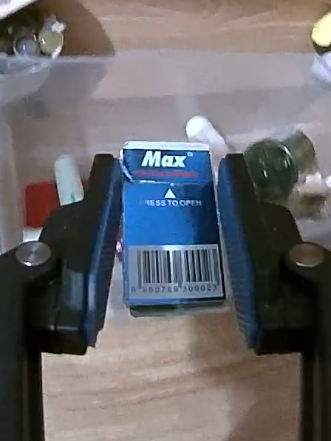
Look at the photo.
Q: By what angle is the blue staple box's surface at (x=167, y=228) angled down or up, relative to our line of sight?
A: Up by 19°.
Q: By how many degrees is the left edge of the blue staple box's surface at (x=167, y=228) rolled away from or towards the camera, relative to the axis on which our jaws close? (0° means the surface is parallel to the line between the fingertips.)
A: Towards by 4°.
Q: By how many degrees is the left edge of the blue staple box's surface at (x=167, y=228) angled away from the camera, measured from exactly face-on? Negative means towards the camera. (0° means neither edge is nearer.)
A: -5
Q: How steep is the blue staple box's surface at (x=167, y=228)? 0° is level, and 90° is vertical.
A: 18°.
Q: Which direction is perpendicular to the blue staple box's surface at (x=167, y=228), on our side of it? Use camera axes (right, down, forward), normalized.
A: (0.08, -0.34, -0.94)
